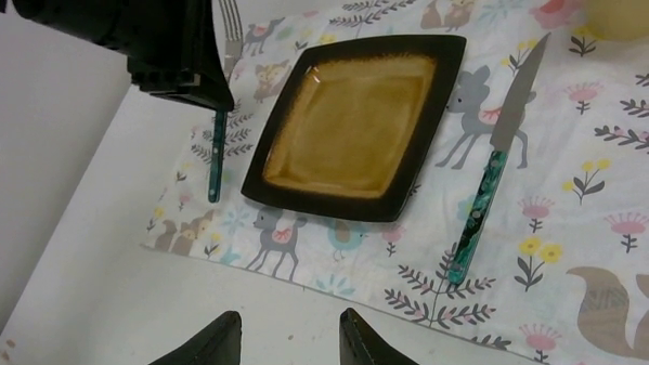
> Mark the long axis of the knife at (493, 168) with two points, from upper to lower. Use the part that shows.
(540, 31) and (454, 284)
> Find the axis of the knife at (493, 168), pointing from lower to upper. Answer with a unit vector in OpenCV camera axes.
(0.37, -0.86, 0.35)
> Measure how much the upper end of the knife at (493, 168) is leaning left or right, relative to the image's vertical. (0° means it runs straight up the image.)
right by 19 degrees
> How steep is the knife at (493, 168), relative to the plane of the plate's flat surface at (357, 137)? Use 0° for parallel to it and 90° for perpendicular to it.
1 degree
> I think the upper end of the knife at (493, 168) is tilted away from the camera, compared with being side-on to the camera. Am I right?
yes
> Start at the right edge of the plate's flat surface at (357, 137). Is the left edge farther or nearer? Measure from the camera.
farther
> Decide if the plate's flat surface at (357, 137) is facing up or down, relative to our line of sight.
up
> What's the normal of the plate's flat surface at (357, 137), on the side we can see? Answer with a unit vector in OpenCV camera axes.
(-0.48, -0.48, -0.73)
